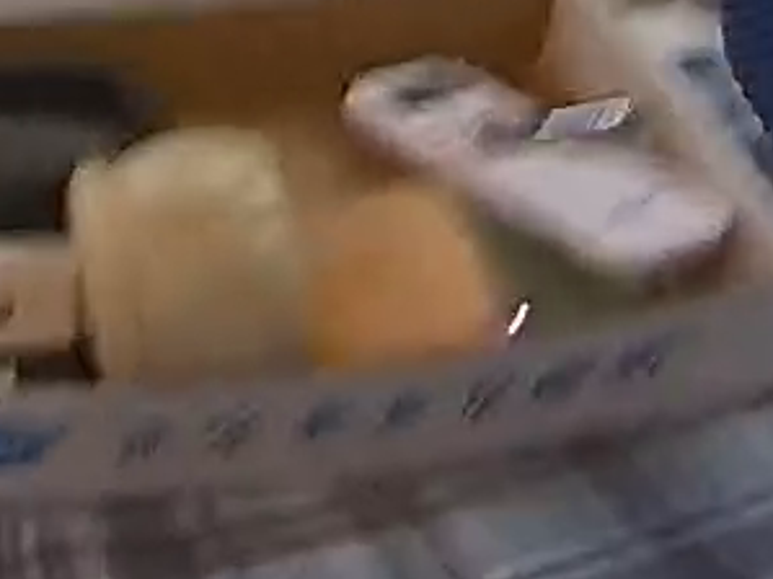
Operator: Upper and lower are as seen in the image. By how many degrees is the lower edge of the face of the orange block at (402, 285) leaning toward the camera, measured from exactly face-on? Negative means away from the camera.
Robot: 40
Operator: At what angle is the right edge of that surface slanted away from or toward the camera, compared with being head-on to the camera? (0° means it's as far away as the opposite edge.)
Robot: 2° away
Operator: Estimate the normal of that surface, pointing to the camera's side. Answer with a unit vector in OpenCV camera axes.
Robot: [0.02, -0.64, -0.77]
